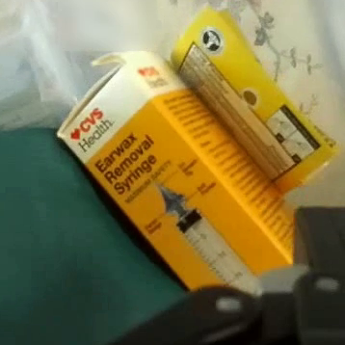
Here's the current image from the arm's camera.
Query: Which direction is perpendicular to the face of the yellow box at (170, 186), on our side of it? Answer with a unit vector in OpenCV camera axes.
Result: x=-0.40, y=0.28, z=-0.87
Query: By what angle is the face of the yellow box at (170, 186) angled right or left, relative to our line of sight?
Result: Left by 25 deg
